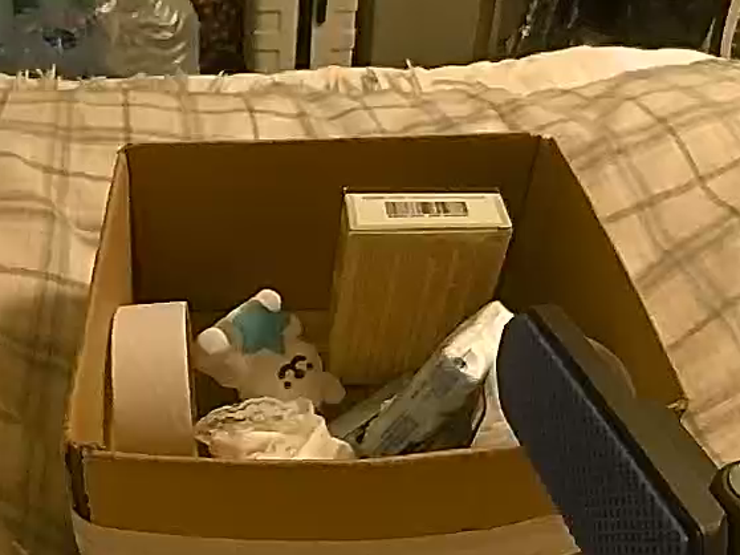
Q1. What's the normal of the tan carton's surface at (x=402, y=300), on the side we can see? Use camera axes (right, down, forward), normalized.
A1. x=0.12, y=0.66, z=-0.74

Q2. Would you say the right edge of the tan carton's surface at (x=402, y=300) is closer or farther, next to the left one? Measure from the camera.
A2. Farther.

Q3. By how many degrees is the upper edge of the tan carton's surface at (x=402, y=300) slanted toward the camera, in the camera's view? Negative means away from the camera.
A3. 44

